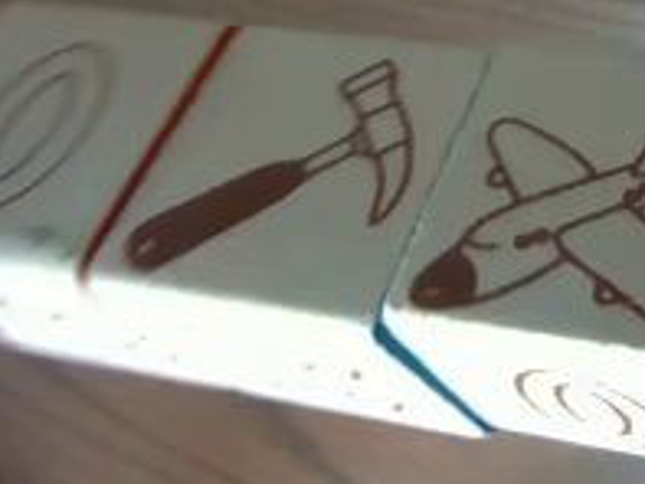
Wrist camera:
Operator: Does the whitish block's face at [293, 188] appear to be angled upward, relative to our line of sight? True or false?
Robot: True
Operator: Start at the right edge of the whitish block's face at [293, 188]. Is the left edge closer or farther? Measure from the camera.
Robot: Farther
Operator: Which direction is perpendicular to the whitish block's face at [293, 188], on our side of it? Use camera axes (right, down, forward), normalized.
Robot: (-0.45, -0.44, -0.78)
